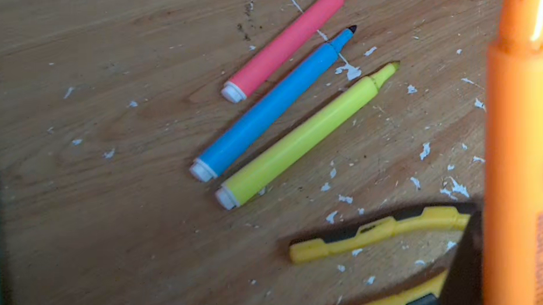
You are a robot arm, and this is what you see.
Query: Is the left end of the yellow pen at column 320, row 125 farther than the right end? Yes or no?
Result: no
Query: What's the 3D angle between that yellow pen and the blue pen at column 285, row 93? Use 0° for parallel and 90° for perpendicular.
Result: 12°
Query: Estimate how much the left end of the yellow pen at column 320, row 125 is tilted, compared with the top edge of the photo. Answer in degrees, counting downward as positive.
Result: 38
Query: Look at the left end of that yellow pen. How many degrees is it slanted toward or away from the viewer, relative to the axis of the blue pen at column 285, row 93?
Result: 5° away
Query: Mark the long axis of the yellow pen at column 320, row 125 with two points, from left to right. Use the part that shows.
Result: column 221, row 204 and column 399, row 63
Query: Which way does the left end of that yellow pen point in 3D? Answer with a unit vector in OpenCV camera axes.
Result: [-0.79, 0.60, -0.11]
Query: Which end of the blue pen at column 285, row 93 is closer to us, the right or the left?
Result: left
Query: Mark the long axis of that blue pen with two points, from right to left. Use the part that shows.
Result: column 356, row 26 and column 196, row 177
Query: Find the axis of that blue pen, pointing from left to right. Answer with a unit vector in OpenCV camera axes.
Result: [0.66, -0.72, 0.21]
